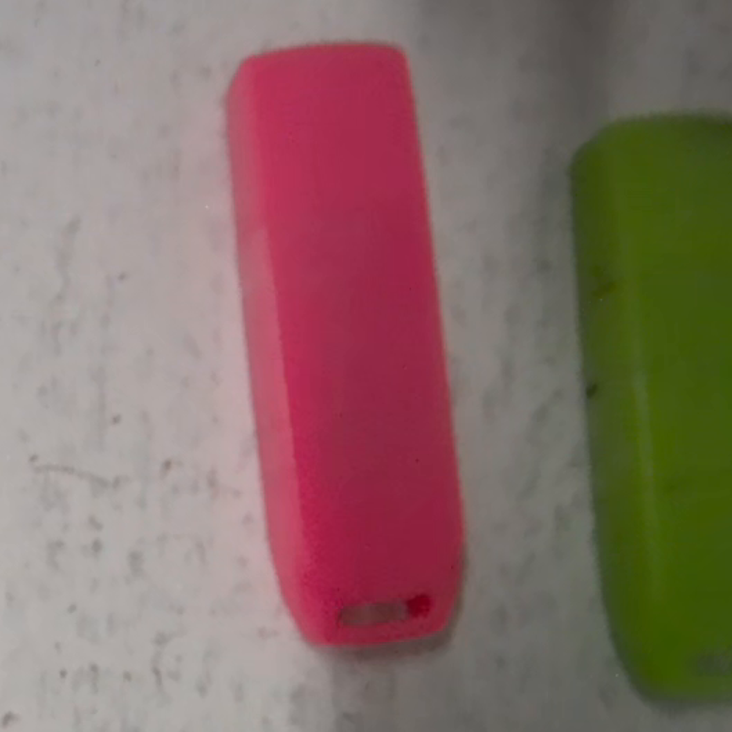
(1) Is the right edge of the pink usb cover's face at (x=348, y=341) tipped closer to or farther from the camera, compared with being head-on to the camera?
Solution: Farther from the camera
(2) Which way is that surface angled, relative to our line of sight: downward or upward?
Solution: Upward
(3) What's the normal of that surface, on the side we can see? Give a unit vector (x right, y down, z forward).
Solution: x=0.44, y=-0.25, z=-0.86
